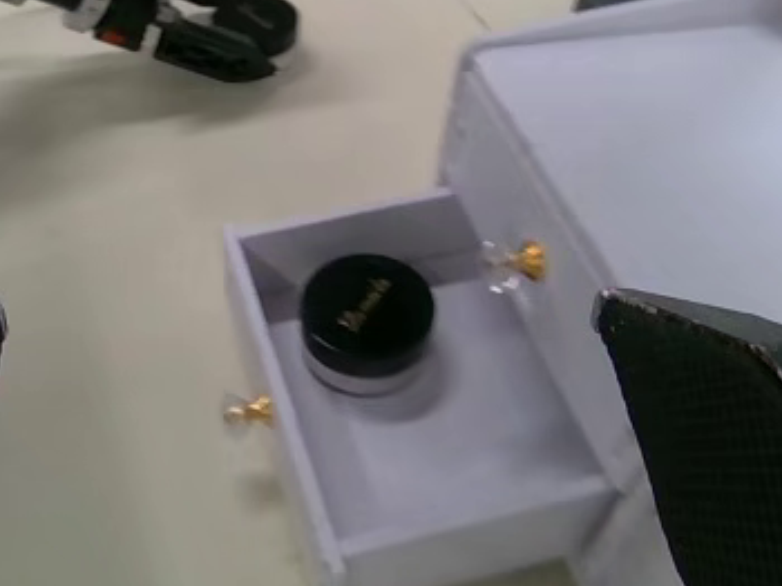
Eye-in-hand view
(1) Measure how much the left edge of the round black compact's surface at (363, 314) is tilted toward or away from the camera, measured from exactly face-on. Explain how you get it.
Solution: Normal (right, down, forward): x=0.04, y=-0.55, z=-0.83
Result: toward by 1°
